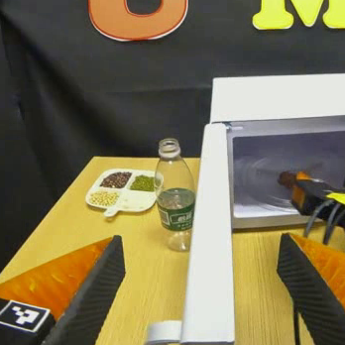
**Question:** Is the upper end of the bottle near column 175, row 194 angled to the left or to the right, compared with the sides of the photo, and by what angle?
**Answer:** 6° to the left.

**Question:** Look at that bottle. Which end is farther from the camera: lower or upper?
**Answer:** The lower end.

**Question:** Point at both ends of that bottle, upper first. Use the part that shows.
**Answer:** column 169, row 138 and column 181, row 250

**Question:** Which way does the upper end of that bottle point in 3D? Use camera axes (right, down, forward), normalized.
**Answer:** [-0.08, -0.93, -0.37]

